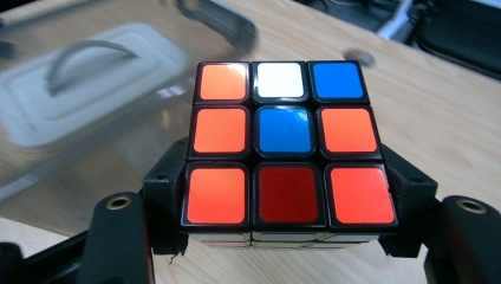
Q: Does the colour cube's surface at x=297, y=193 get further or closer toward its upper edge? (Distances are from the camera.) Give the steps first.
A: Normal (right, down, forward): [-0.03, -0.43, -0.90]
Result: Further.
